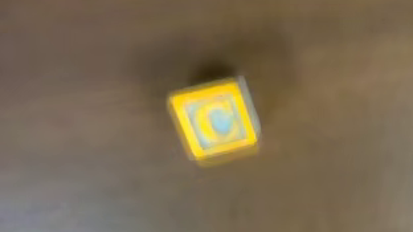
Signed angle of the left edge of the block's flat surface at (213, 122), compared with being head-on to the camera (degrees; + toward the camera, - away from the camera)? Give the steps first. Normal (right, down, forward): x=-0.09, y=0.22, z=-0.97
Result: -5
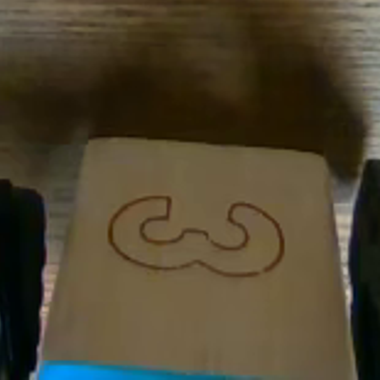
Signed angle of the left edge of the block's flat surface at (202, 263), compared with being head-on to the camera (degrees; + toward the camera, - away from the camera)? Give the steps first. Normal (right, down, forward): x=0.02, y=-0.68, z=-0.74
Result: 3
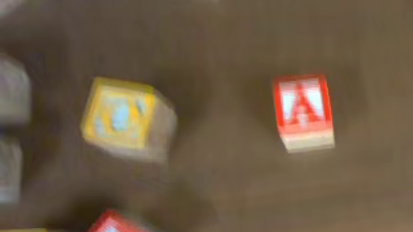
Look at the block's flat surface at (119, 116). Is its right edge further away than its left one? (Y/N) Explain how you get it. Normal (right, down, forward): x=-0.27, y=-0.28, z=-0.92
Result: N
